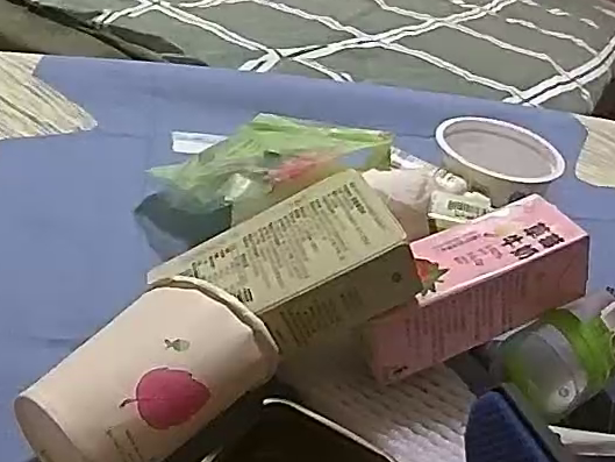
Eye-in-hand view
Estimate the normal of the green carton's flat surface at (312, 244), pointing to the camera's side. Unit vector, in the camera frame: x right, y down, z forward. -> (-0.35, -0.75, -0.55)
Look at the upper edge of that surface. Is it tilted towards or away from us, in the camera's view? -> Away from us
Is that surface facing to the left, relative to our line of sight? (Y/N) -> Y
